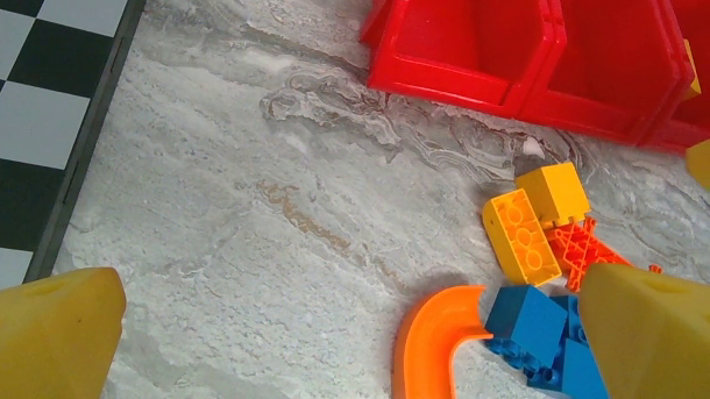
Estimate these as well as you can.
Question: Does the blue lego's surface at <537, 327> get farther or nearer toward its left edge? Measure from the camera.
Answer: nearer

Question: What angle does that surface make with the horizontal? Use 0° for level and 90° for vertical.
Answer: 3 degrees

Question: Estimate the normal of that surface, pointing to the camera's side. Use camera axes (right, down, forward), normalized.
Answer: (0.29, -0.25, -0.92)

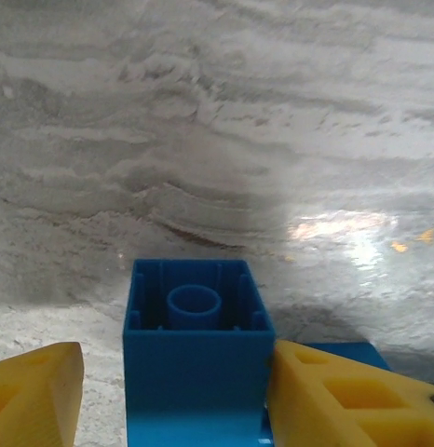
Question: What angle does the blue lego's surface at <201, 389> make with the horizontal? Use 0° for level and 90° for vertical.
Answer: 2 degrees

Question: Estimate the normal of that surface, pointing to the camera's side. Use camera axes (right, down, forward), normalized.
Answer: (0.14, 0.42, -0.90)

